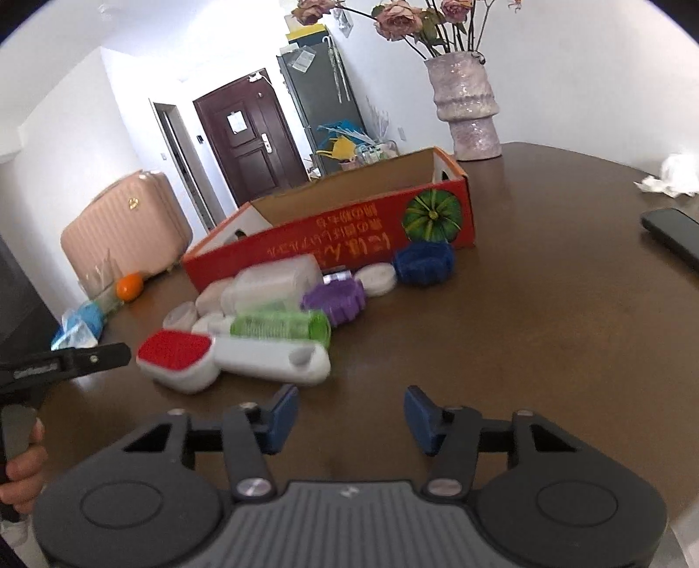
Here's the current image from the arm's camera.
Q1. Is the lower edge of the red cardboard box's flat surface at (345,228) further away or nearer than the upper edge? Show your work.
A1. Normal (right, down, forward): [-0.12, 0.53, -0.84]
Result: Further away.

